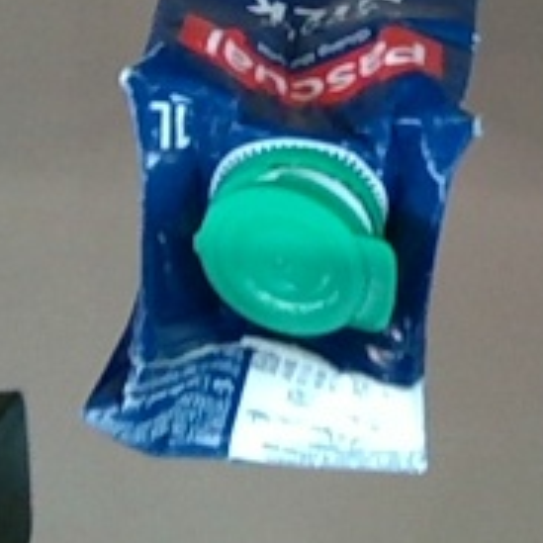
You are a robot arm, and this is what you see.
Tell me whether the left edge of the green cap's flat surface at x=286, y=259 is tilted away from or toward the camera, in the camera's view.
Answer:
away
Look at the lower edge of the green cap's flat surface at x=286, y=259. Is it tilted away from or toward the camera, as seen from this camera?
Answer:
away
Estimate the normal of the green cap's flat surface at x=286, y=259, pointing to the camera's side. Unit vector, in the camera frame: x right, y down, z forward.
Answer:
(-0.32, 0.59, -0.74)
